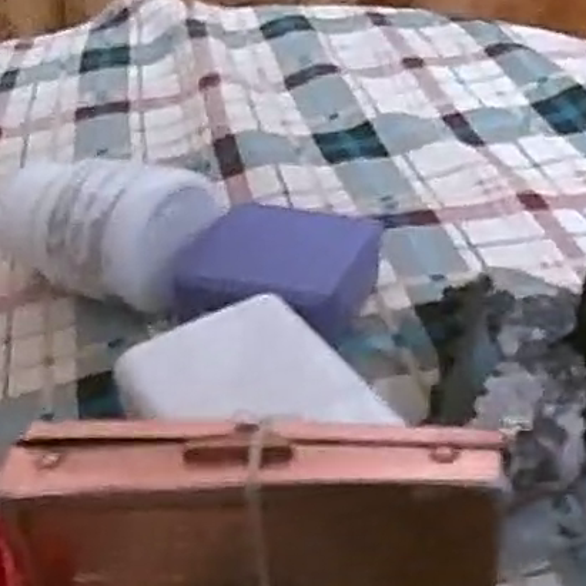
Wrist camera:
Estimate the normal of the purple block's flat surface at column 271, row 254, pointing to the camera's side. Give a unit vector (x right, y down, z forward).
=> [-0.05, -0.80, -0.59]
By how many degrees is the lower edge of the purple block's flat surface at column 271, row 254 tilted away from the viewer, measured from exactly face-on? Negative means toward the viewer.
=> -56
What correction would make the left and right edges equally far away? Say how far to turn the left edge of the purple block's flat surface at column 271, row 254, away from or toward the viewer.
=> Turn it toward the viewer by 6 degrees
